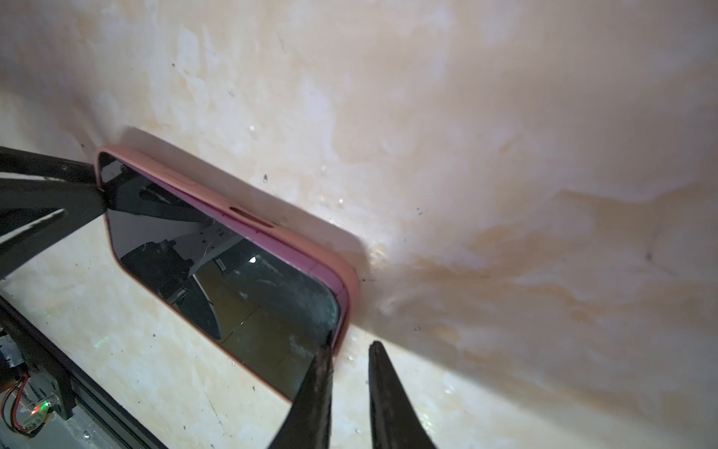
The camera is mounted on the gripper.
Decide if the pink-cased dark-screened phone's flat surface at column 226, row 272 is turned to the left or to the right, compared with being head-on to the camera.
Left.

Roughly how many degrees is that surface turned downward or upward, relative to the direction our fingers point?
Up by 8°.

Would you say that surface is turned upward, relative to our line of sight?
No.

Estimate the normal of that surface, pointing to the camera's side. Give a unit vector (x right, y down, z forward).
x=-0.36, y=0.33, z=-0.87

